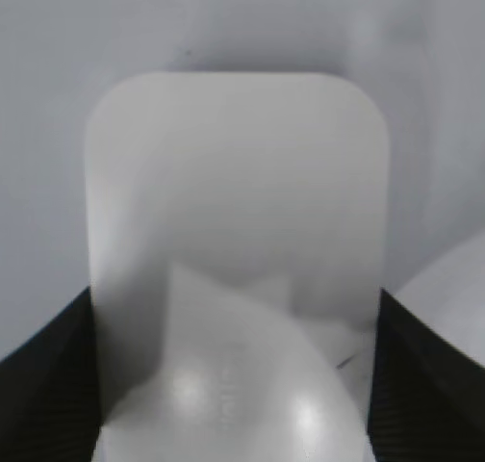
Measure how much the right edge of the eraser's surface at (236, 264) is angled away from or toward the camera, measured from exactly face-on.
0 deg.
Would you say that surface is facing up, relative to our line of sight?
No.
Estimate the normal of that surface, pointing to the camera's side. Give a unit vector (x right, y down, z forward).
(0.02, 0.21, -0.98)
